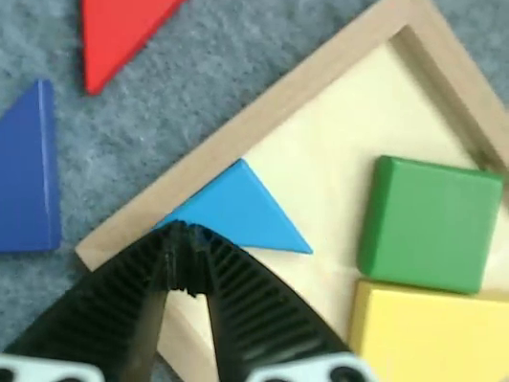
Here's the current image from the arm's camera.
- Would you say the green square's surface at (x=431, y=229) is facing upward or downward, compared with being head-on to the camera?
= Down
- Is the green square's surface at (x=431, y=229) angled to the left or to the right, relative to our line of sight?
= Right
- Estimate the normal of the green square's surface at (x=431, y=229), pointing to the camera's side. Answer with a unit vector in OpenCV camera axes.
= x=0.17, y=0.15, z=-0.97
